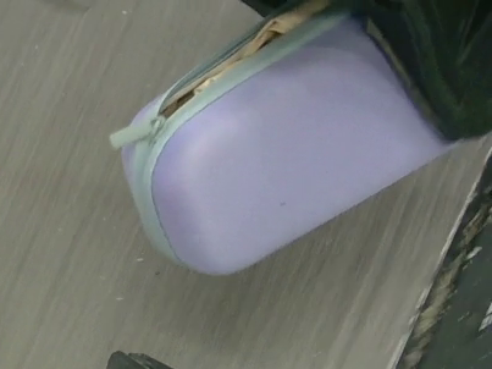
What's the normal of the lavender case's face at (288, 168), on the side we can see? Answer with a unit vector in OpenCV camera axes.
(0.52, 0.31, -0.79)

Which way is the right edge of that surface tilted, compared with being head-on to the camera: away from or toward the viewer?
away

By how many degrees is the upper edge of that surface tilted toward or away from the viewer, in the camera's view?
21 degrees toward

